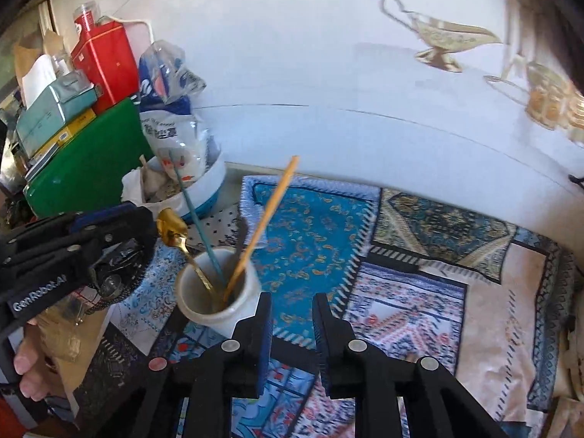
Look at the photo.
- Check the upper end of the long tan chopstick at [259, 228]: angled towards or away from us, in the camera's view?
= towards us
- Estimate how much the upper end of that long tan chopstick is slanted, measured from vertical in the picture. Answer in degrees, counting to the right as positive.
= 28
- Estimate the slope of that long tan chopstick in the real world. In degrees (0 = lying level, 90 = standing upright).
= 49 deg
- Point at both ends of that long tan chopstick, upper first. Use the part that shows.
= [299, 156] and [223, 302]
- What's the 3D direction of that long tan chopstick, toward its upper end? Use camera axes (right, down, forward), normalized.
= (0.47, -0.79, -0.39)
